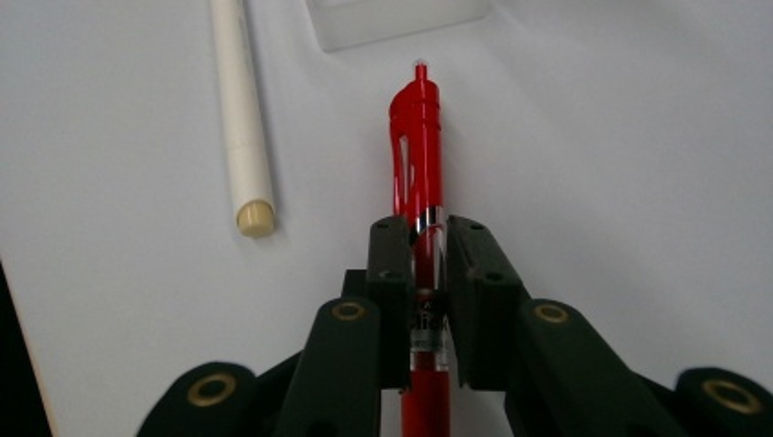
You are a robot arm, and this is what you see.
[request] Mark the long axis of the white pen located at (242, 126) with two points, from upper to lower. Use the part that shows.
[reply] (225, 0) and (256, 236)
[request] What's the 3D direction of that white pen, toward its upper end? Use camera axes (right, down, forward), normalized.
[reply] [-0.24, -0.91, 0.33]
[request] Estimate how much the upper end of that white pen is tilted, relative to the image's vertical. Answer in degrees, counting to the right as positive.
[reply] -8
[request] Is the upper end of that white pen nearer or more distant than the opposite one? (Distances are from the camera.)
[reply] more distant
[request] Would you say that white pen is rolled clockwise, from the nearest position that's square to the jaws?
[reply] no
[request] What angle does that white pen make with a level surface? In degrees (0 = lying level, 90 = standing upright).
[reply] 0°
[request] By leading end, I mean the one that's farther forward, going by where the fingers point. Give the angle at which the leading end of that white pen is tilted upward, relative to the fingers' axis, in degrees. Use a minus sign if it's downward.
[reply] 52
